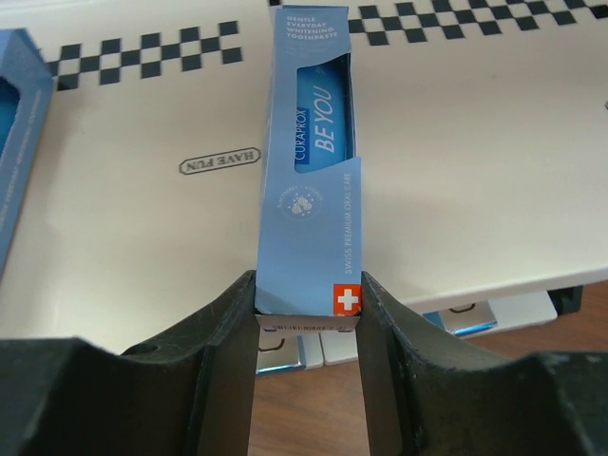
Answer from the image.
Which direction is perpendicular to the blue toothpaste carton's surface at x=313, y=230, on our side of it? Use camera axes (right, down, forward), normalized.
[0.02, -0.39, -0.92]
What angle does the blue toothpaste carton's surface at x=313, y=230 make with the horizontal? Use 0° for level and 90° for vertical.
4 degrees
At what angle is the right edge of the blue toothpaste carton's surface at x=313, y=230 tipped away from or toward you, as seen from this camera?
2 degrees away from me
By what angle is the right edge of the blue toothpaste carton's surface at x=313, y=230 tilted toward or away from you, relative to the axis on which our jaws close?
2 degrees away from me
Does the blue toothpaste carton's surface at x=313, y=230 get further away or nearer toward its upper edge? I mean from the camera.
further away
